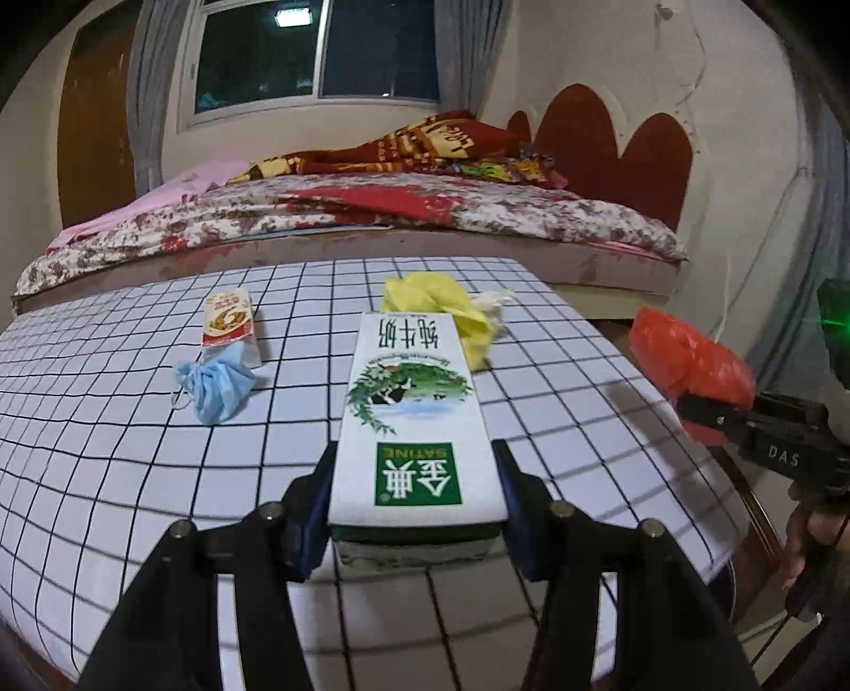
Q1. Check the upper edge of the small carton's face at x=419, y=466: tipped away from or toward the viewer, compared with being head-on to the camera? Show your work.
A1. Normal (right, down, forward): x=0.08, y=-0.85, z=-0.52
Result: away from the viewer

